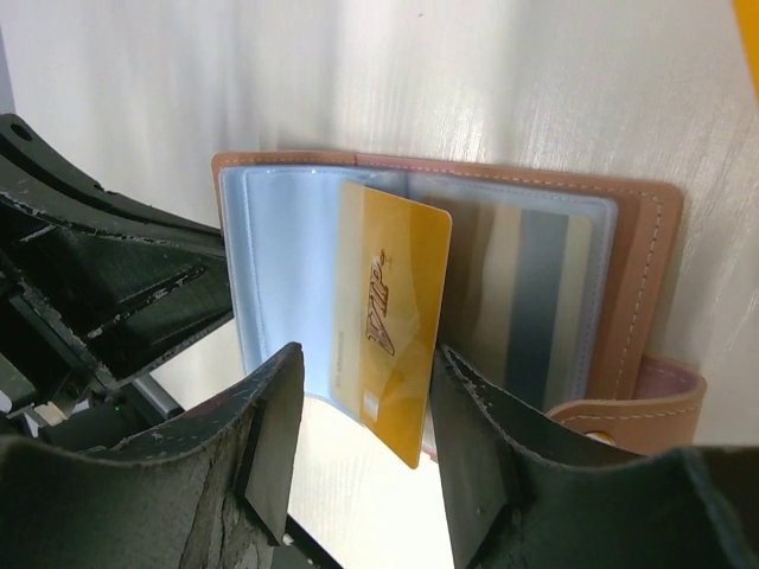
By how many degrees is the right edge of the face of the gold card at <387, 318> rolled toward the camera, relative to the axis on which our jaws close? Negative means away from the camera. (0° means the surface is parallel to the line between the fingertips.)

50

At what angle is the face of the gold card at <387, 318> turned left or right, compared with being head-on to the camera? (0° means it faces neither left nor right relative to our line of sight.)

50° left

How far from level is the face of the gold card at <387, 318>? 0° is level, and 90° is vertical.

7°

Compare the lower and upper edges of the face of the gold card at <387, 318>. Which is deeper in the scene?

lower

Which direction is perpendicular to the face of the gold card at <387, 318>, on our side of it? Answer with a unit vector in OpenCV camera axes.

x=-0.76, y=0.16, z=-0.63

